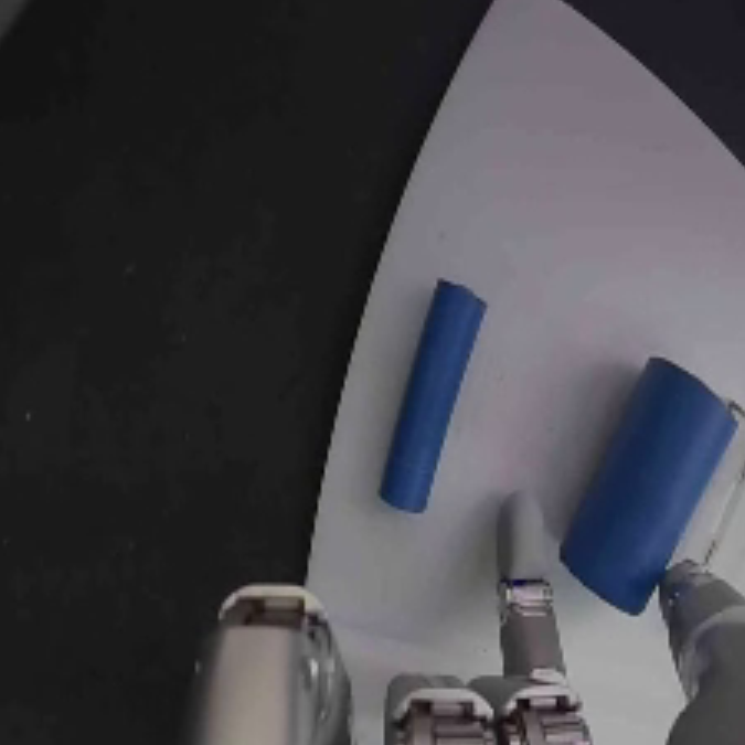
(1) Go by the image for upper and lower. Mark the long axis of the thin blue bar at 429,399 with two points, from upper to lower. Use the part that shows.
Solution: 466,288 and 399,511
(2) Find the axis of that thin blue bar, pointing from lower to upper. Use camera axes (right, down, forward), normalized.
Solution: [0.31, -0.95, -0.10]
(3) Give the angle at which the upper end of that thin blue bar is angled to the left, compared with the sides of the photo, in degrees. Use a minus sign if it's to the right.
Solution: -17
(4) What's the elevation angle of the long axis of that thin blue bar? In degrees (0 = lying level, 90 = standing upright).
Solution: 2 deg
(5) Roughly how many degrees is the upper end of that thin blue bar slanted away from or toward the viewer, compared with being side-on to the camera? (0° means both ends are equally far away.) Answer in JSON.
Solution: {"direction": "toward", "degrees": 6}
